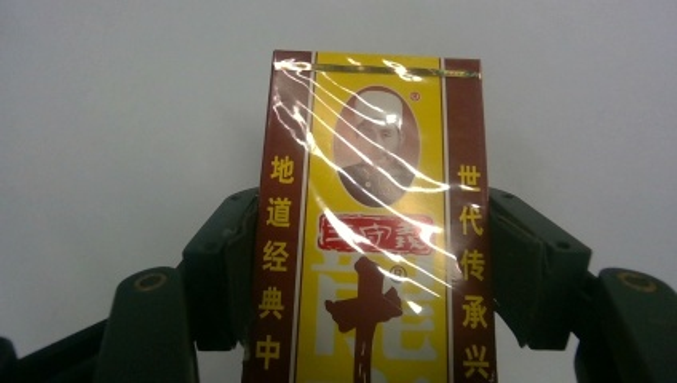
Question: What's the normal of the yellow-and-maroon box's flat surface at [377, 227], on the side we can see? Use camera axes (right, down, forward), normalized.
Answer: (-0.02, -0.23, -0.97)

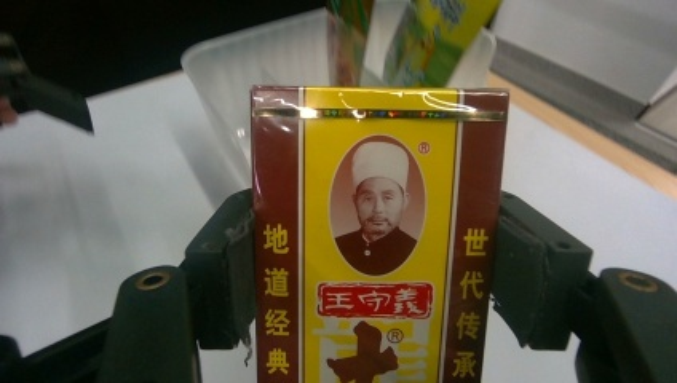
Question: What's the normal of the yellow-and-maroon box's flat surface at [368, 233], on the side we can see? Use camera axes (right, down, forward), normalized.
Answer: (-0.01, 0.14, -0.99)

